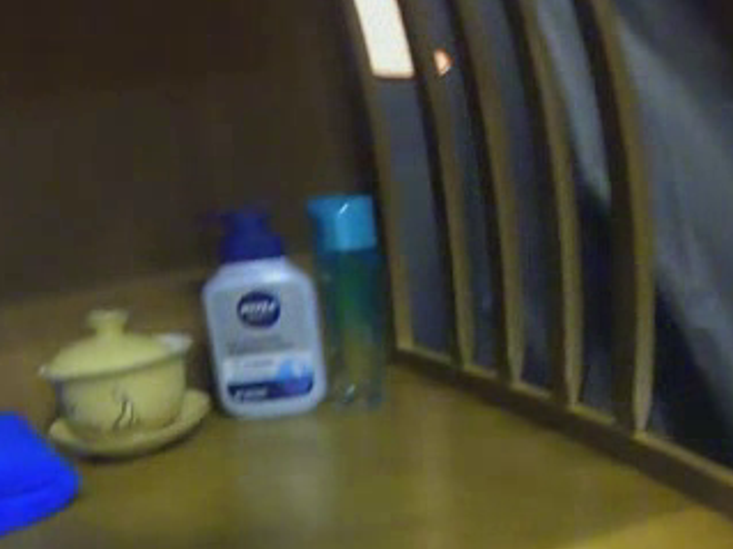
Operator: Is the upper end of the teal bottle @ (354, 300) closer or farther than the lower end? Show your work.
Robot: Ends: upper (342, 194); lower (363, 406)
Axis, lower to upper (right, down, forward): [-0.06, -0.99, -0.13]
Result: closer
